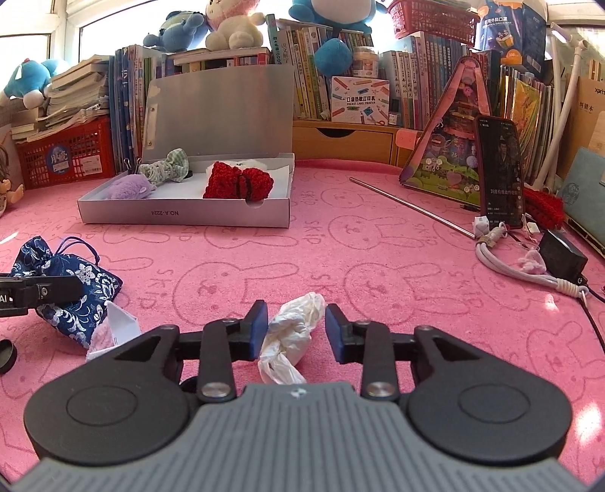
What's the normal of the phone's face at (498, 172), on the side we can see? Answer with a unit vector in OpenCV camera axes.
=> x=-0.22, y=0.06, z=-0.97
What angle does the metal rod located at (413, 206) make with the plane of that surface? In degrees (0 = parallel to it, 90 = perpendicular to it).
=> 38°
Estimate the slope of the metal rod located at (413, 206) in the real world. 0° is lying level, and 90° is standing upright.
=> 0°
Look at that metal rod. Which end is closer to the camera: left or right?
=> the right end
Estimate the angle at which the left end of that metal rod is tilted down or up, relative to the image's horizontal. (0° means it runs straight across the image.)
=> up by 25°
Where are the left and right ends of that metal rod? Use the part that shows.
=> (349, 178) and (475, 237)
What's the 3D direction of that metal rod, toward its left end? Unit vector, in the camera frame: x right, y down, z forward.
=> x=-0.54, y=-0.44, z=0.72
